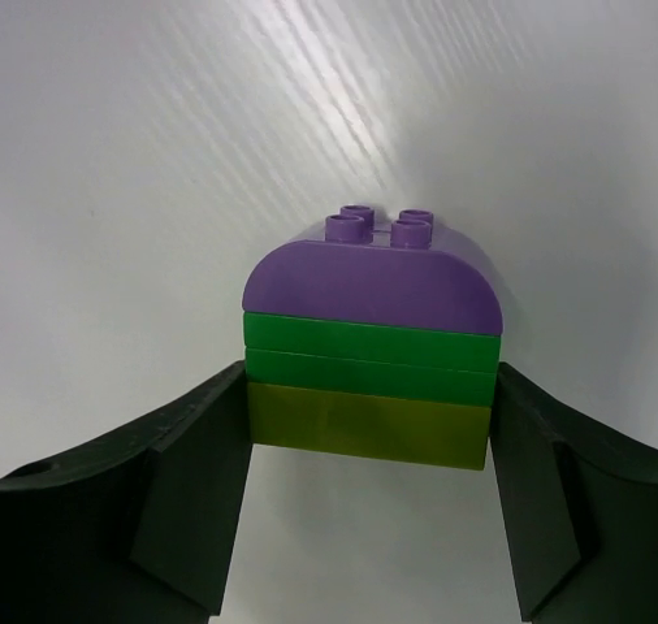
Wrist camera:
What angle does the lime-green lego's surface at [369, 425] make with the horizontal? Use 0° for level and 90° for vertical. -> 4°
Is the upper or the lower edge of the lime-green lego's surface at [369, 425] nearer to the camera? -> upper
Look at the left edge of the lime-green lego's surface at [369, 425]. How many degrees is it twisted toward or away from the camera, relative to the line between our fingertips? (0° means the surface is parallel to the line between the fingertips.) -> away by 7°
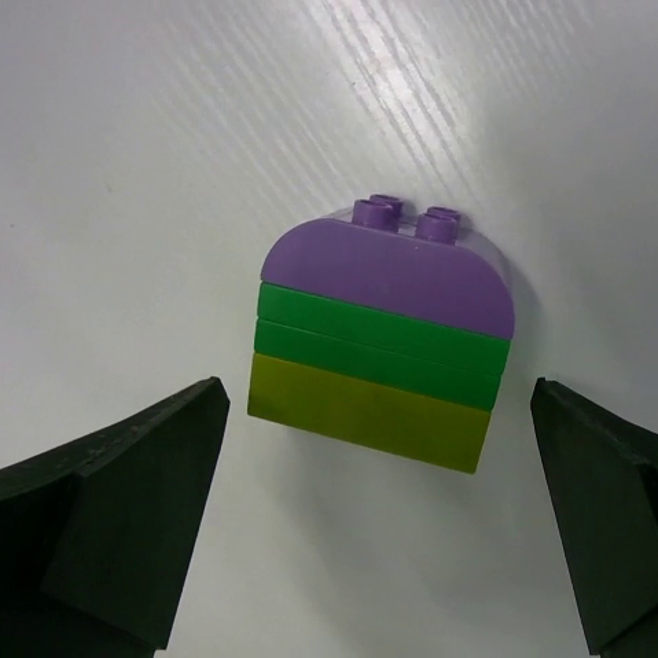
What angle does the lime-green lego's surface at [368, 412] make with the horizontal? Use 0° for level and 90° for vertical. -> 3°
